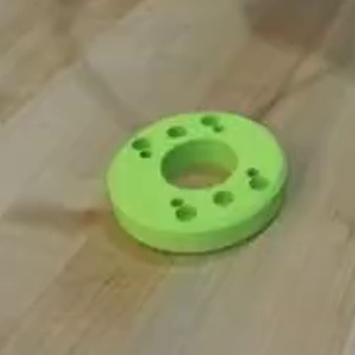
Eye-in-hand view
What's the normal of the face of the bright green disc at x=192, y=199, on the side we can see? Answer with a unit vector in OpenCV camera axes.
x=-0.12, y=-0.70, z=-0.70
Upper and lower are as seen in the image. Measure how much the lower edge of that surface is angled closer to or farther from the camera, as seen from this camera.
Closer by 43 degrees.
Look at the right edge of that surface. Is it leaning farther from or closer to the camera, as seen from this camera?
Closer.
